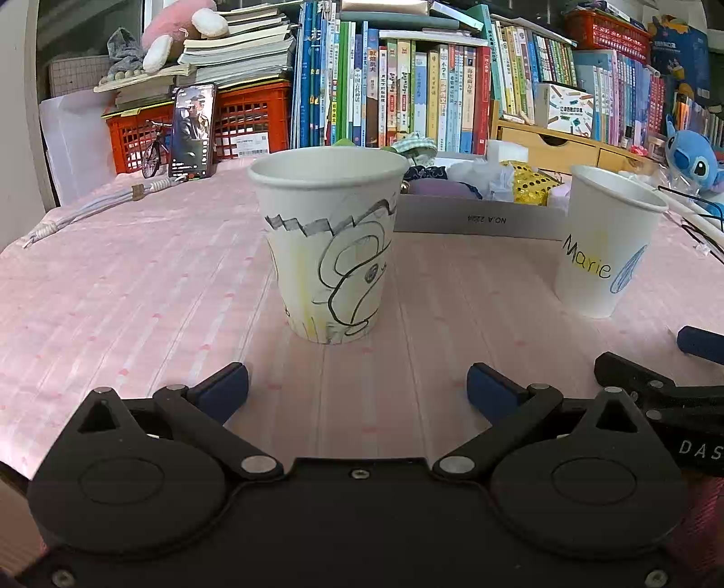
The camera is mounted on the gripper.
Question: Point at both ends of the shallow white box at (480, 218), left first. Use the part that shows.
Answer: (395, 213) and (564, 226)

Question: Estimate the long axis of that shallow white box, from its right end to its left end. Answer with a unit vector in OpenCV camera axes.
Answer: (-1.00, -0.02, -0.02)

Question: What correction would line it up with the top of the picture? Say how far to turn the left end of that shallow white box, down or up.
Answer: Turn it 5° down

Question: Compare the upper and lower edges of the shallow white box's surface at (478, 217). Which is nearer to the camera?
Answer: Upper

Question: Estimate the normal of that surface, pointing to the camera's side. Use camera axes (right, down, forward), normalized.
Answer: (0.01, 0.62, -0.79)

